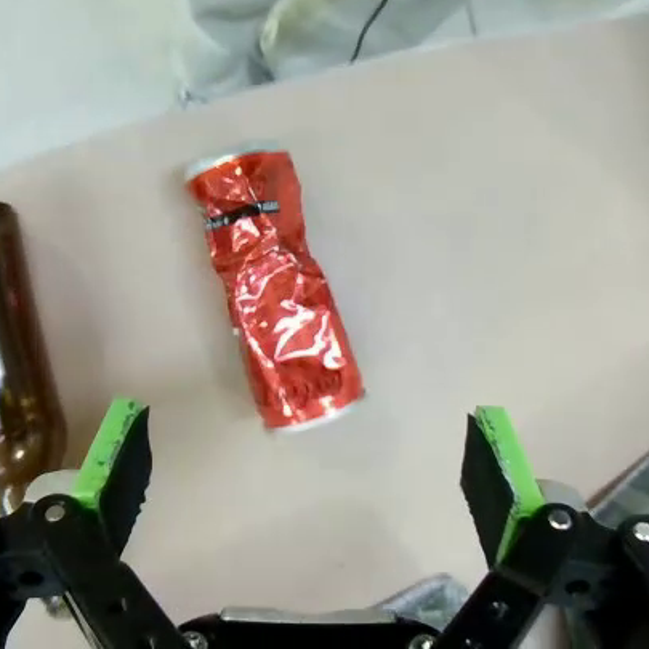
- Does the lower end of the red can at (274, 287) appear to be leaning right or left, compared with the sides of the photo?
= right
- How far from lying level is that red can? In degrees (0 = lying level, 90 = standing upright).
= 1°
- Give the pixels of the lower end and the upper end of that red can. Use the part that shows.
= (315, 422) and (233, 152)
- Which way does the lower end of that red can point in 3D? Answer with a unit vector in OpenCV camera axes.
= [0.29, 0.95, 0.11]
